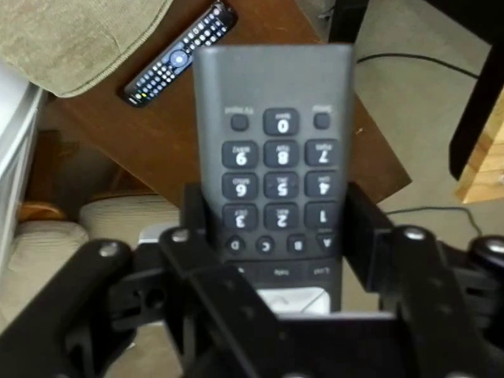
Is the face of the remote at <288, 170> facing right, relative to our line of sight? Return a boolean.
true
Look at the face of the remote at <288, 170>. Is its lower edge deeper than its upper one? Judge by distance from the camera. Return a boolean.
true
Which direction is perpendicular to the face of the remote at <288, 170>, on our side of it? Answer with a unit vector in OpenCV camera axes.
[0.15, 0.26, -0.95]
